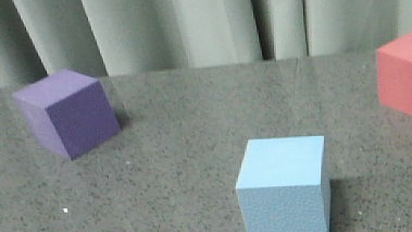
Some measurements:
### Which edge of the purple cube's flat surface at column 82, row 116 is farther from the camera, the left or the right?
Right

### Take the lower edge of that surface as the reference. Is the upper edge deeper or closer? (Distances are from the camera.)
Closer

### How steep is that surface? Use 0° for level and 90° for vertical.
89°

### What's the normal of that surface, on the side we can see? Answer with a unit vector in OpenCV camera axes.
x=0.68, y=0.19, z=-0.71

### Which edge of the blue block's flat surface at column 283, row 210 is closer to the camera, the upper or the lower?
Upper

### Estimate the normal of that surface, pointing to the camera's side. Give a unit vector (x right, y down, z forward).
x=-0.21, y=0.52, z=-0.83

